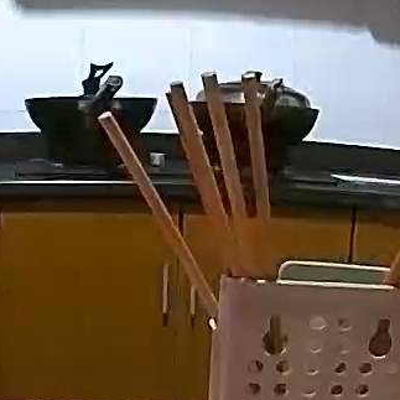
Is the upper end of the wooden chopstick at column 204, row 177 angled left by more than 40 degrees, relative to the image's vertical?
no
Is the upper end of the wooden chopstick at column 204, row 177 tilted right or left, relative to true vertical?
left
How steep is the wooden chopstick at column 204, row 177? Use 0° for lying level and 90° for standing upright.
60 degrees
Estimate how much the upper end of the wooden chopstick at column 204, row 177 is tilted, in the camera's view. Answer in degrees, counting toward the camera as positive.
24
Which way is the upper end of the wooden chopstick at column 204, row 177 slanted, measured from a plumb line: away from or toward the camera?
toward the camera
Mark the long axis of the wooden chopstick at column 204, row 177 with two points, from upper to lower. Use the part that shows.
column 171, row 84 and column 237, row 272
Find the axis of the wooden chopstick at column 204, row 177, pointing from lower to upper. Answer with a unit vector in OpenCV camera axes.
[-0.30, -0.86, -0.42]
